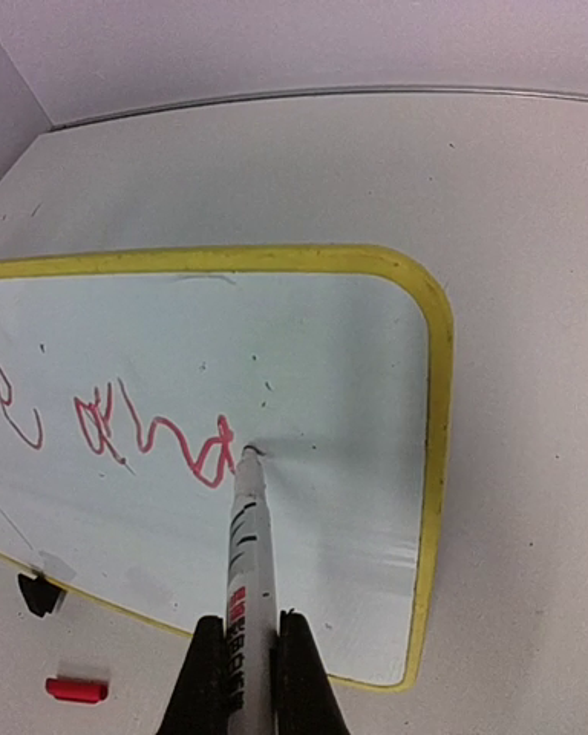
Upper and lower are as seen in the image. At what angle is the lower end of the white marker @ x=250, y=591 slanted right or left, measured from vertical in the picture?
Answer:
0 degrees
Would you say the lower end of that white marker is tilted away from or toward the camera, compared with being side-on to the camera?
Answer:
toward
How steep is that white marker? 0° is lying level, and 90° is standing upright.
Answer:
39 degrees
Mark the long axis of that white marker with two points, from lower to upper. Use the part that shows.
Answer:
x=251, y=734 and x=249, y=447
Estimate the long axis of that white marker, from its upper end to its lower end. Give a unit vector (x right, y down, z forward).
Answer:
(0.08, 0.26, -0.96)
